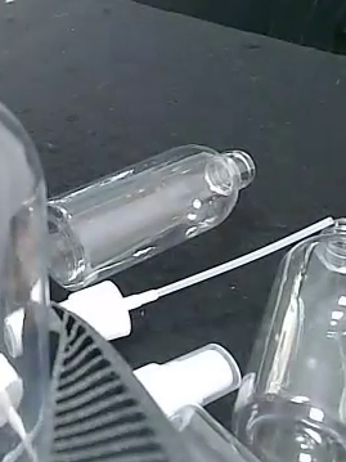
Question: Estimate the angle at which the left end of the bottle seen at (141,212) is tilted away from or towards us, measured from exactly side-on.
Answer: 37 degrees towards.

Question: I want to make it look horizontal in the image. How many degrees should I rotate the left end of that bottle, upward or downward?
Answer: Turn it 27 degrees up.

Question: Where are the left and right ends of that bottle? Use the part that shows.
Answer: (43,262) and (250,157)

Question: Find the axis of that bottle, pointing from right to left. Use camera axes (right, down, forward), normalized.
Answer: (-0.69, 0.40, -0.61)

